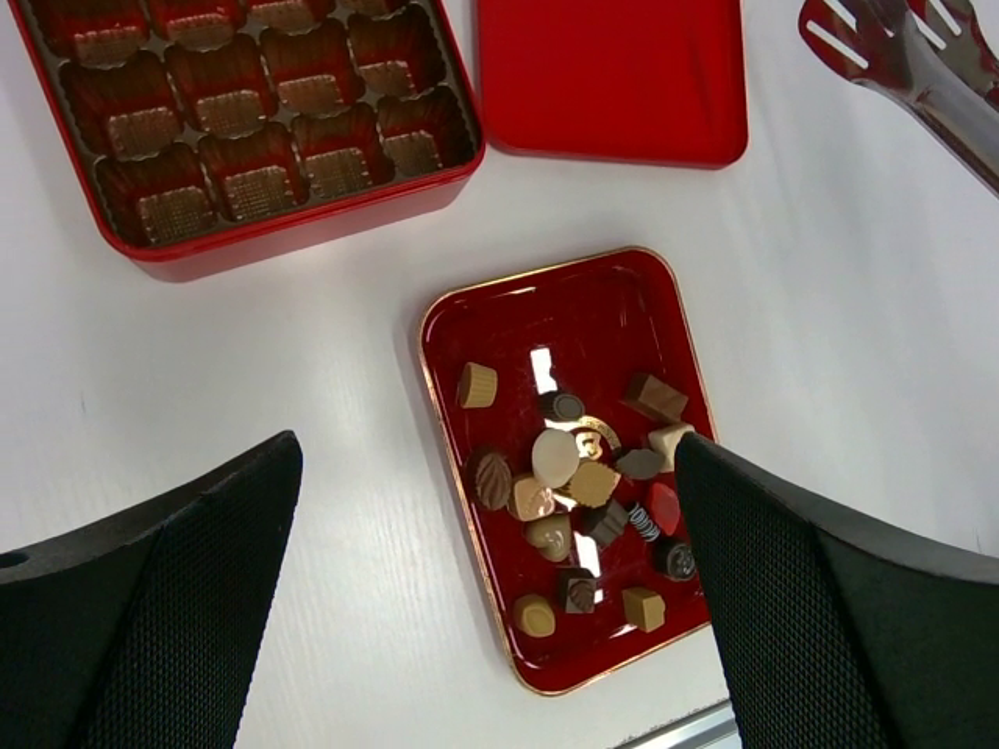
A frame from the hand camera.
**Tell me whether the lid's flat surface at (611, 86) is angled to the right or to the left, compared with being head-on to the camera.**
right

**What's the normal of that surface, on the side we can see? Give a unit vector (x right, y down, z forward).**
x=0.29, y=-0.03, z=-0.96

